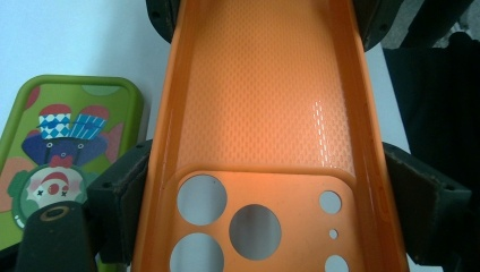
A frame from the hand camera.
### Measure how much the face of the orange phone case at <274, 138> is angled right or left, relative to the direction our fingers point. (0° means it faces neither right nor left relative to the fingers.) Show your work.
Normal (right, down, forward): (0.02, -0.36, -0.93)
Fingers: (0.00, -0.30, 0.95)
Result: 2 deg right

